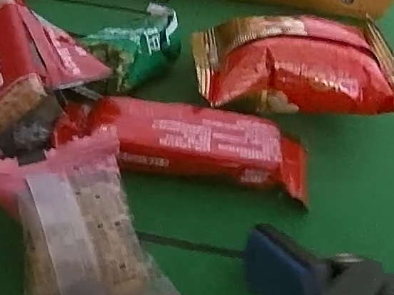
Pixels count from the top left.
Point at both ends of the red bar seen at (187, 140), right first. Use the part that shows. (314, 170) and (59, 108)
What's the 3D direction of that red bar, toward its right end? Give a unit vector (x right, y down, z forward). [0.97, 0.24, 0.00]
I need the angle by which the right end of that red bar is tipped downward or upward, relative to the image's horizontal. 14 deg down
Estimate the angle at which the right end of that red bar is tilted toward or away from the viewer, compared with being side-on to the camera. 1 deg toward
